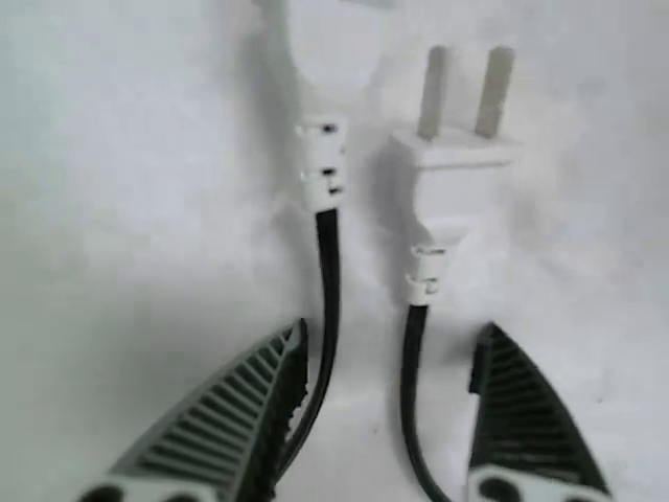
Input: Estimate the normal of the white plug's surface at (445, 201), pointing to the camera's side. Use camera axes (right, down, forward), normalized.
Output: x=0.04, y=0.50, z=-0.87
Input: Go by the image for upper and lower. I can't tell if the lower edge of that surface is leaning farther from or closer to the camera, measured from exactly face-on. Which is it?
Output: Farther
